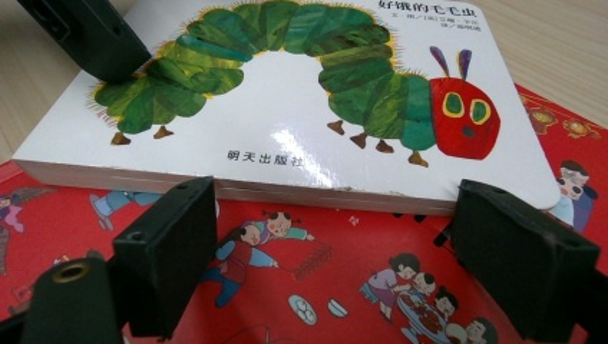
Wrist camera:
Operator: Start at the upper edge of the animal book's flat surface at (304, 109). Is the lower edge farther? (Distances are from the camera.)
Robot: no
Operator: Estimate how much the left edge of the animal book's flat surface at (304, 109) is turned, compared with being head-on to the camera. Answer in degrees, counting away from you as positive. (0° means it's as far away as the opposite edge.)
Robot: -3
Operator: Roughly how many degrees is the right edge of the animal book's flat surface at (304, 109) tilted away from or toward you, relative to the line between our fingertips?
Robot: 1 degree away from me
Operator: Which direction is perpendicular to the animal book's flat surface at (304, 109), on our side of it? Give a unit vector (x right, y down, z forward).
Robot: [0.03, -0.56, -0.83]
